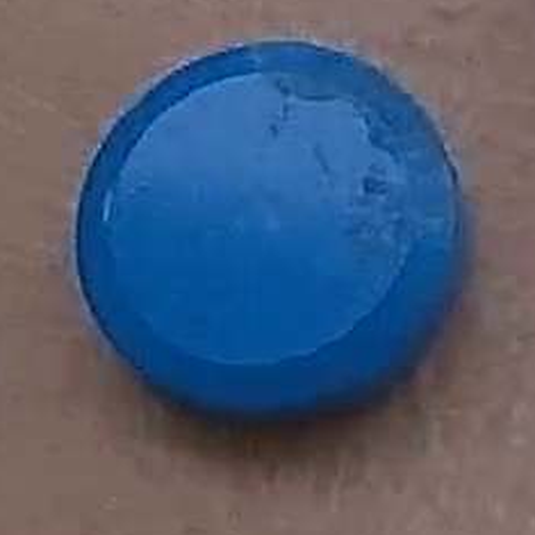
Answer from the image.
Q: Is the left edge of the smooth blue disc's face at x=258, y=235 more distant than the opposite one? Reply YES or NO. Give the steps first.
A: Normal (right, down, forward): x=-0.21, y=-0.26, z=-0.94
Result: YES
